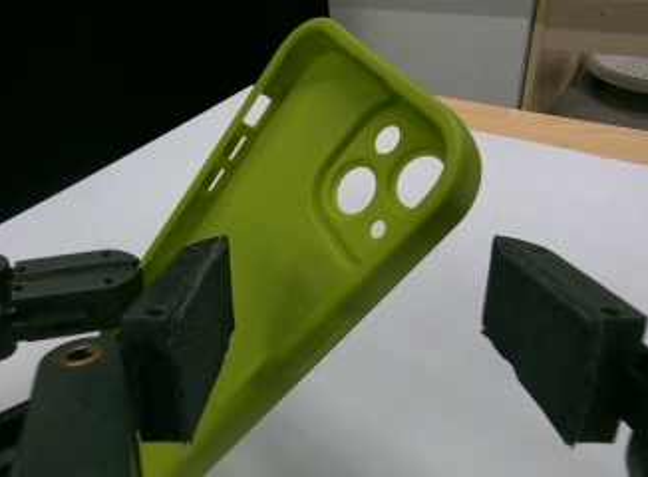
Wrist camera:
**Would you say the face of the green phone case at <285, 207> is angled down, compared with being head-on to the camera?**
no

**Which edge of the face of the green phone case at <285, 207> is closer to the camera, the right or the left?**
right

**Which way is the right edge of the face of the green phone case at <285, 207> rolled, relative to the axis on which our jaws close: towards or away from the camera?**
towards

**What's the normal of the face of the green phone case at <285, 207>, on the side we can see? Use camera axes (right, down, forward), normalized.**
(-0.65, -0.15, -0.75)

